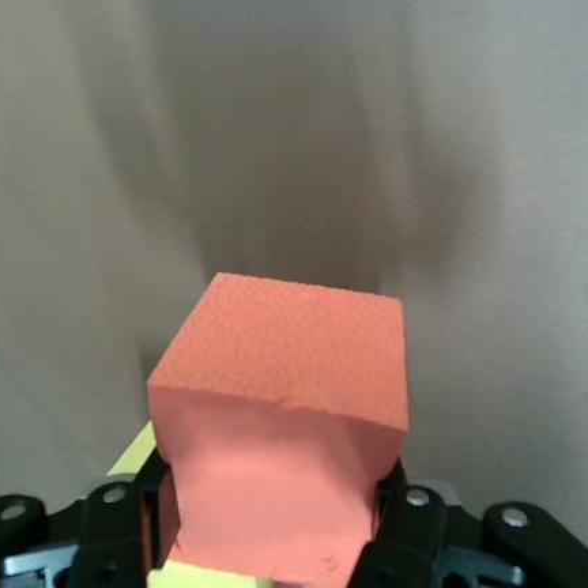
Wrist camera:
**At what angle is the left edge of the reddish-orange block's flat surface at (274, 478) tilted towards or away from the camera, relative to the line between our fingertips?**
away by 6 deg

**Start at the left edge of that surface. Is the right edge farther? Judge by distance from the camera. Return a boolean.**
false

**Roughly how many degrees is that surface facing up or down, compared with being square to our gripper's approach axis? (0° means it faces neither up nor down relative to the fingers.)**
down by 20 deg

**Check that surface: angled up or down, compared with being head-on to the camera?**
down

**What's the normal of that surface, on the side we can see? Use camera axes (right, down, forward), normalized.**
x=-0.13, y=0.47, z=-0.87

